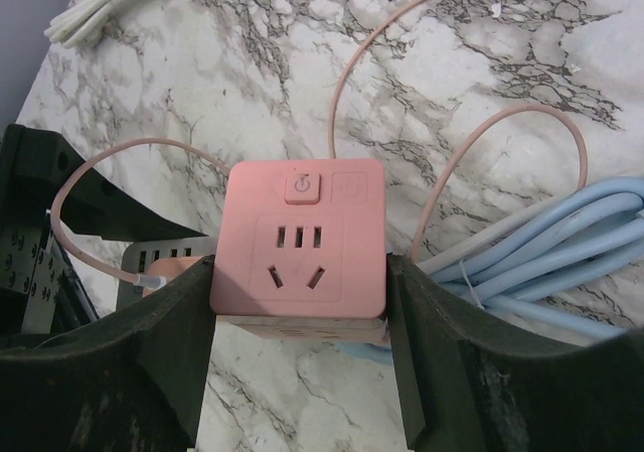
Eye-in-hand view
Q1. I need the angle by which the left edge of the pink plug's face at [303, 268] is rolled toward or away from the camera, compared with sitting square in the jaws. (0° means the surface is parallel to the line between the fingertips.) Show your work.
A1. Normal (right, down, forward): x=-0.10, y=-0.31, z=-0.95
Line between the fingertips: x=1.00, y=-0.02, z=-0.02
Result: Away by 5°.

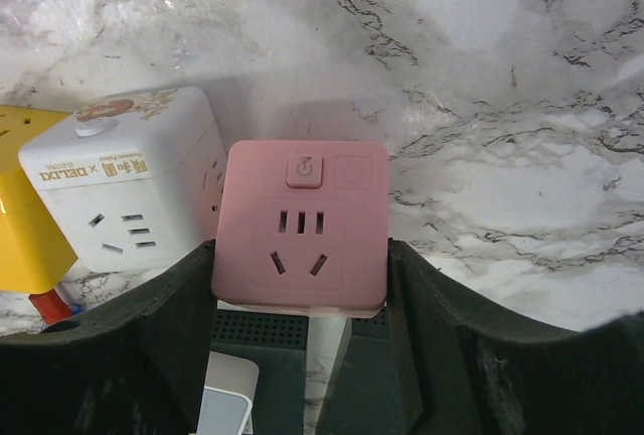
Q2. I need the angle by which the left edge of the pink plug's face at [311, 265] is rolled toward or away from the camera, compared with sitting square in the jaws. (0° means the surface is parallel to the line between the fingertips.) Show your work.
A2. Normal (right, down, forward): x=-0.04, y=-0.21, z=-0.98
Line between the fingertips: x=1.00, y=-0.02, z=-0.02
Result: Away by 1°.

